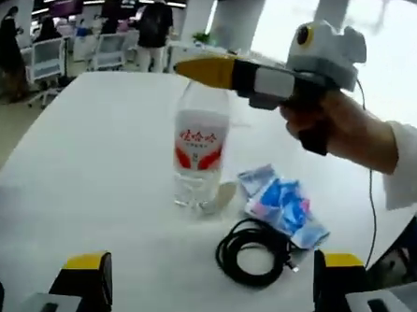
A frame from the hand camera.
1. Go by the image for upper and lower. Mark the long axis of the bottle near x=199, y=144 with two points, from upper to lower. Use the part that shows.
x=205, y=82 and x=194, y=206
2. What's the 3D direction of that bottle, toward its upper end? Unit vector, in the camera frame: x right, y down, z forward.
[0.10, -0.89, -0.45]
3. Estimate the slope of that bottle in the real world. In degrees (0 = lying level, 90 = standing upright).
79 degrees
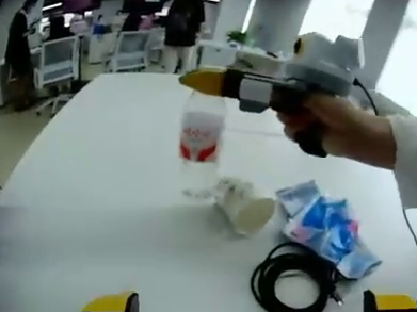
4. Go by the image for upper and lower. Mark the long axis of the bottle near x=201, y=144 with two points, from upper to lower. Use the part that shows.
x=206, y=93 and x=198, y=197
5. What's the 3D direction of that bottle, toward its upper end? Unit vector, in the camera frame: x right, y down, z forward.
[0.07, -0.89, -0.46]
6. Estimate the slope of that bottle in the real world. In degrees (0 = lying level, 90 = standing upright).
83 degrees
